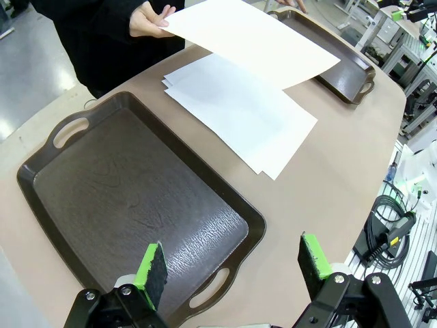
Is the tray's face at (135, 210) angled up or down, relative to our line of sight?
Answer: up
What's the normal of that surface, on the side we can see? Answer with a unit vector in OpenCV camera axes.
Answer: (0.19, -0.43, -0.88)
